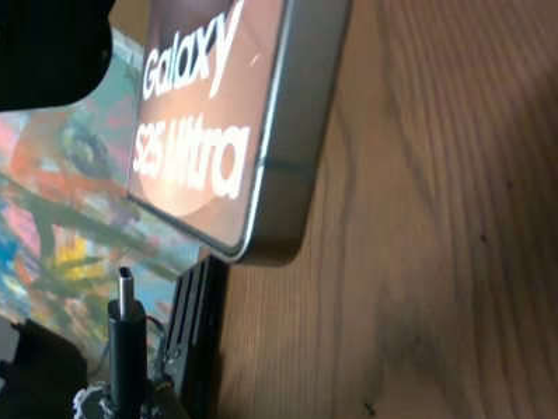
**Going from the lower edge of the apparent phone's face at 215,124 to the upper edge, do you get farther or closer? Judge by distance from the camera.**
farther

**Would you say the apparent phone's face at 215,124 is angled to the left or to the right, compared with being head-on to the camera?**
left

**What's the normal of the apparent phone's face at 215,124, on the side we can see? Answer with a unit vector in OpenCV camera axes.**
x=-0.85, y=-0.12, z=-0.50

